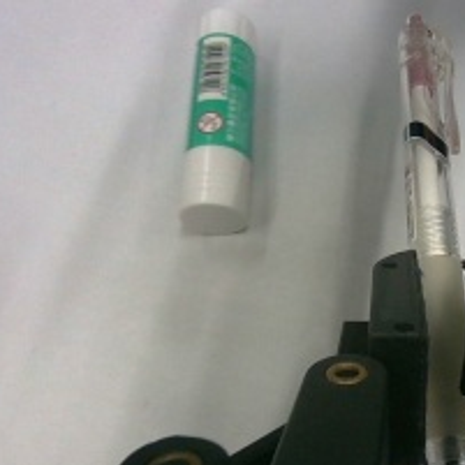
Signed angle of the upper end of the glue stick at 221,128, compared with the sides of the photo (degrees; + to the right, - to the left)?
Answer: 5
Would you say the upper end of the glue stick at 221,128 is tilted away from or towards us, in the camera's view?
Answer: Away from us
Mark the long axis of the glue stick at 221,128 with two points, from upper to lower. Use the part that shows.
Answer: 232,11 and 211,236
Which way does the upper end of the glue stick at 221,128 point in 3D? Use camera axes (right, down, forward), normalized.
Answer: (0.08, -0.90, 0.43)
